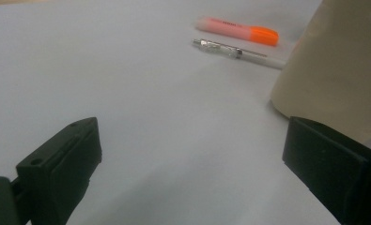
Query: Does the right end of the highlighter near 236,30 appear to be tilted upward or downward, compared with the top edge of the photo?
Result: downward
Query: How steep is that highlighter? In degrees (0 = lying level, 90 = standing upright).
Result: 0 degrees
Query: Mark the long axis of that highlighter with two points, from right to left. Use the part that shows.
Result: 278,39 and 196,21
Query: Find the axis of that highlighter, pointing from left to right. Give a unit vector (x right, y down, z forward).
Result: (0.97, 0.24, -0.02)
